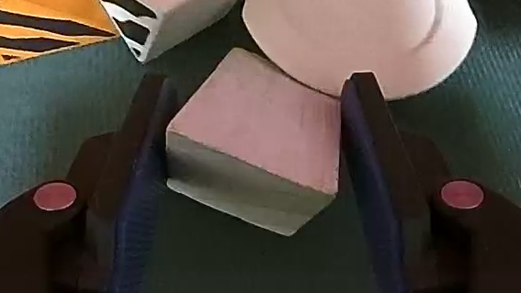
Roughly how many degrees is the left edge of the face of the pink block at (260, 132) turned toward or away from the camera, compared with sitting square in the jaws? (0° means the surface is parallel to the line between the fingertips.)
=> 18° toward
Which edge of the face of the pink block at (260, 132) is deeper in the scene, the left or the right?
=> right
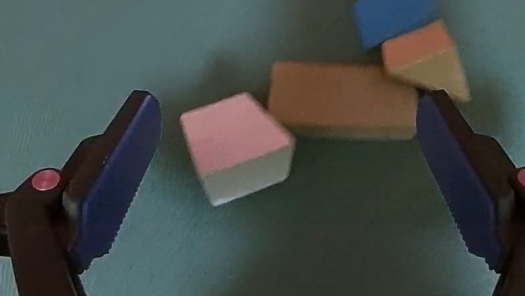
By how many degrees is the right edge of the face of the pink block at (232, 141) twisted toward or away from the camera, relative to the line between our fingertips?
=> 1° toward
